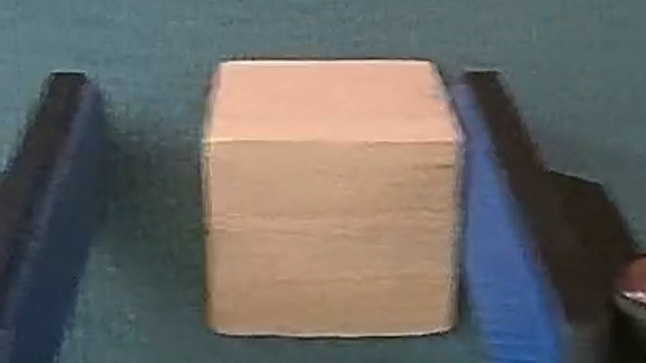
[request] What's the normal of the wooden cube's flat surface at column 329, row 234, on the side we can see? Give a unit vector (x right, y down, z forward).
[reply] [-0.01, 0.46, -0.89]
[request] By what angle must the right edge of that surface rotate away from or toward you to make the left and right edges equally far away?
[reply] 0°
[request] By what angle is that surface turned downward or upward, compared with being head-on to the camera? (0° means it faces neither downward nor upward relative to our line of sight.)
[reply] 31° down
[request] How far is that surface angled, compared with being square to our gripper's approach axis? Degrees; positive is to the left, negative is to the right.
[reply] 4
